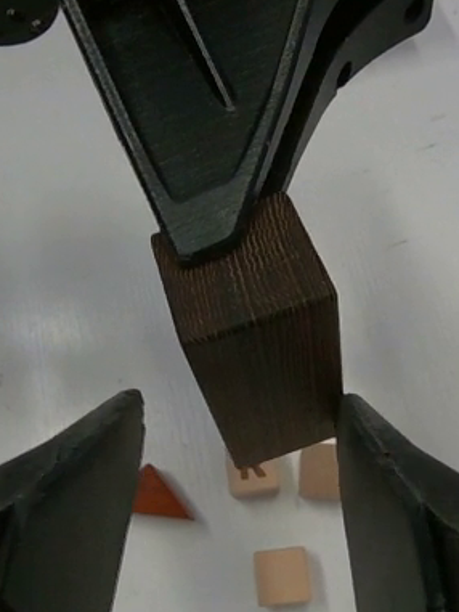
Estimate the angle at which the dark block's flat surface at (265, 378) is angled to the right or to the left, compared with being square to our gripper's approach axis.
15 degrees right.
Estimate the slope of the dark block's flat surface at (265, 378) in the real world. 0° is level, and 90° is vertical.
69 degrees.
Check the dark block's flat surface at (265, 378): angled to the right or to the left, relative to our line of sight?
Right.
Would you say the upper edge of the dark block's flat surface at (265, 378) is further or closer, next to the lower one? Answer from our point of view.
Closer.
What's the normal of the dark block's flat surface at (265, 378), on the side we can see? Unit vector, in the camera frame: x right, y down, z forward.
[0.22, 0.70, -0.68]
